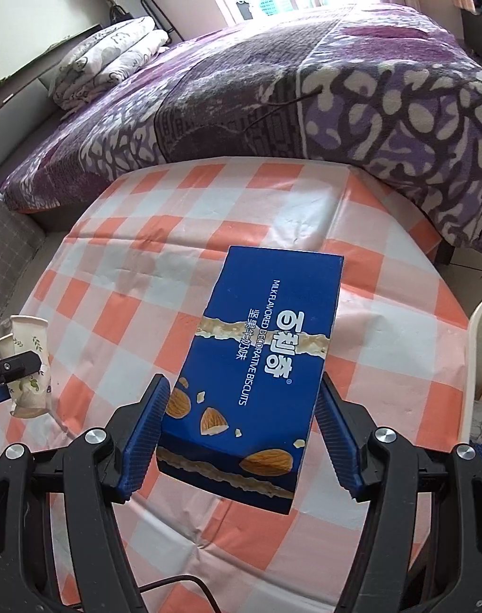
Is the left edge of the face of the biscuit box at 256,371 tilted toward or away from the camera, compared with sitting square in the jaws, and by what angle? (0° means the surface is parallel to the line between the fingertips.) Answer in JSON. {"direction": "away", "degrees": 14}
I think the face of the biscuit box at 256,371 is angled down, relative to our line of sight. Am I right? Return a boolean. False
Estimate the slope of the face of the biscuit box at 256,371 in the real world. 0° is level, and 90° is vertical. 8°.
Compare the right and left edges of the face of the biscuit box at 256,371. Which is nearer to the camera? The right edge.
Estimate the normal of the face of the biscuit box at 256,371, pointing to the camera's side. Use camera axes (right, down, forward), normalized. x=-0.24, y=-0.50, z=-0.83
